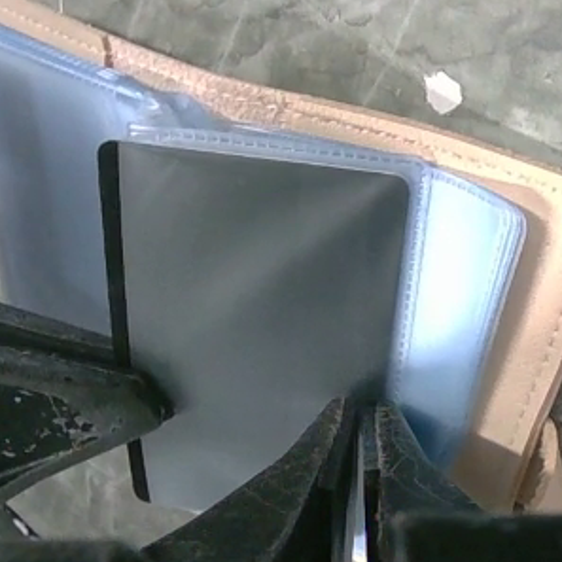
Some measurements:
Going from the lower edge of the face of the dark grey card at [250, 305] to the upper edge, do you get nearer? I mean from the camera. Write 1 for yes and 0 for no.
1
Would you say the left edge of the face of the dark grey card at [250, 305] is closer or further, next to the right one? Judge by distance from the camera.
Further
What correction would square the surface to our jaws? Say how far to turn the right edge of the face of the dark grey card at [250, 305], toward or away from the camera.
Turn it away from the camera by 11 deg
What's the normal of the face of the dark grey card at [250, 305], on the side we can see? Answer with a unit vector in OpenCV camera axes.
(-0.32, 0.38, -0.87)
